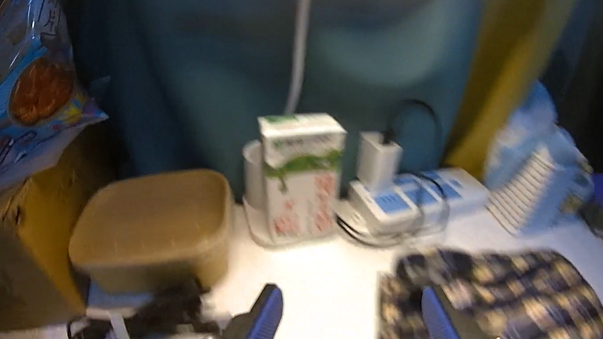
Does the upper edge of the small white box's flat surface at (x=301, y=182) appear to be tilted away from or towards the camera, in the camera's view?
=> Towards
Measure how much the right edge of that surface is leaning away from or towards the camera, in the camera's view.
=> Away by 15 degrees
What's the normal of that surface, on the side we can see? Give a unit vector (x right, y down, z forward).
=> (0.21, 0.48, -0.85)
